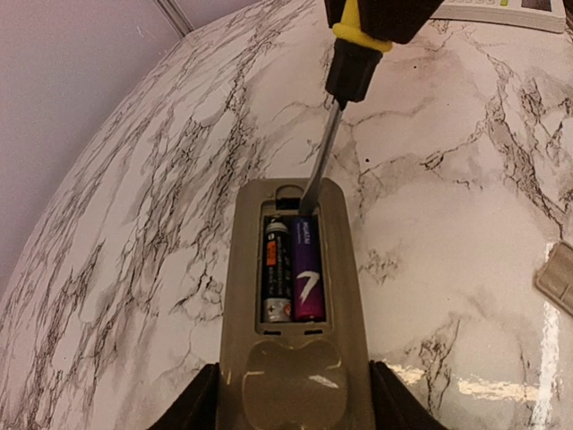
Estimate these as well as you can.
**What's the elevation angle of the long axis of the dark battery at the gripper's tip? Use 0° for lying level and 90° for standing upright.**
3°.

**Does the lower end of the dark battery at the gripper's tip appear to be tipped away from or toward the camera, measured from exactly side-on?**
Toward the camera.

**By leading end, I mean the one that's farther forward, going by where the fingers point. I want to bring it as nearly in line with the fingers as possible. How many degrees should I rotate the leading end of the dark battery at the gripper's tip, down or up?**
Turn it down by 27°.

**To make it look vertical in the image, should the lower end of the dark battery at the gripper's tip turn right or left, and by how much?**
Turn it right by 1°.

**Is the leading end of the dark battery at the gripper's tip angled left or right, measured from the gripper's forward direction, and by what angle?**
0°.

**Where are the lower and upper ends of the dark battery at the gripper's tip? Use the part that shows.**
(276,322) and (278,218)

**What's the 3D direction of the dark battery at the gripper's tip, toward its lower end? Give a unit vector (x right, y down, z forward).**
(0.00, 0.77, -0.64)

